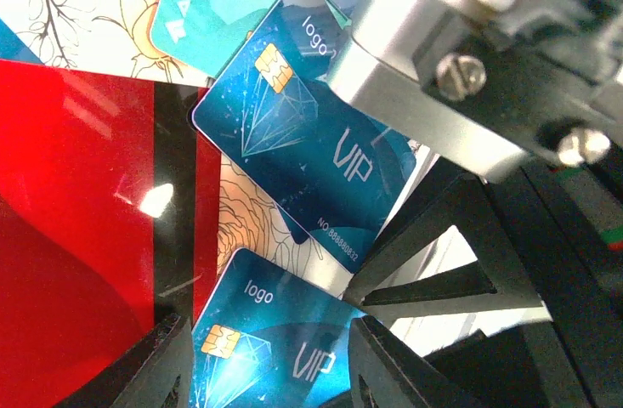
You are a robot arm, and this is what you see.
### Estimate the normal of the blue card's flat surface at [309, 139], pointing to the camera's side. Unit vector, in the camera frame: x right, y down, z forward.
(0.67, 0.17, -0.72)

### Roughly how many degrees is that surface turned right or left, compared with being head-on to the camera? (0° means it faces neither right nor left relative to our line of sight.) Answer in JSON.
{"direction": "right", "degrees": 42}

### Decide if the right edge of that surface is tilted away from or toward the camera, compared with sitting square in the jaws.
away

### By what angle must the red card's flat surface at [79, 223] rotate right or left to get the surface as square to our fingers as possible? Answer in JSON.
{"turn": "left", "degrees": 37}

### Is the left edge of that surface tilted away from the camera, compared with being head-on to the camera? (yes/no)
no

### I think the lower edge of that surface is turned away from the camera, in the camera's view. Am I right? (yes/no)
yes

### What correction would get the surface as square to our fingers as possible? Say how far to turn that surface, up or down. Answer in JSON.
{"turn": "down", "degrees": 12}

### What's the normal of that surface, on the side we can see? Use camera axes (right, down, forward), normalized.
(0.67, 0.17, -0.72)

